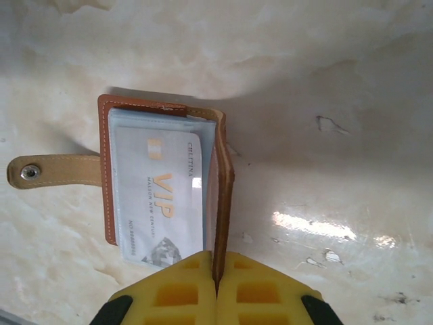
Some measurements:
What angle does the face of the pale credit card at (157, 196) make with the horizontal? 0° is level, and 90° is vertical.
3°
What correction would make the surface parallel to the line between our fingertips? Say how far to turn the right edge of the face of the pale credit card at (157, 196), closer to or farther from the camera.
turn it farther from the camera by 20°
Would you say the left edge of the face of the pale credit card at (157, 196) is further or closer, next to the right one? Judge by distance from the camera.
further
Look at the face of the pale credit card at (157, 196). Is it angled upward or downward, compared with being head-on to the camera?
down
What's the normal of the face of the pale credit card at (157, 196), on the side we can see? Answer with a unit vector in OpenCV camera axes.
[-0.35, 0.26, -0.90]
